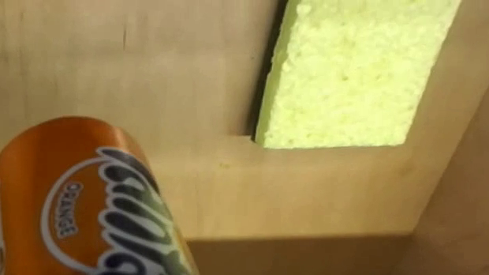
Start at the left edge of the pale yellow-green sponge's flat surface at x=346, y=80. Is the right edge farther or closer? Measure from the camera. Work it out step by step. Normal (right, down, forward): (0.30, 0.40, -0.87)
Result: farther
